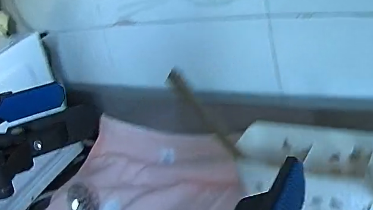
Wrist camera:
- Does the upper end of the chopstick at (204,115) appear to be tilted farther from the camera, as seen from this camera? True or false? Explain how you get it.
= Ends: upper (169,71); lower (241,157)
Axis, lower to upper (right, down, forward): (-0.61, -0.70, -0.37)
Result: False
